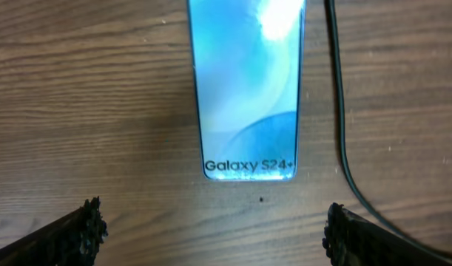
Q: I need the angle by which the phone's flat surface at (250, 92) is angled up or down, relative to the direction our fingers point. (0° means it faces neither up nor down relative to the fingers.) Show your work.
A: Normal (right, down, forward): x=-0.06, y=0.33, z=-0.94
Fingers: x=-0.03, y=-0.44, z=0.90
Result: 6° up
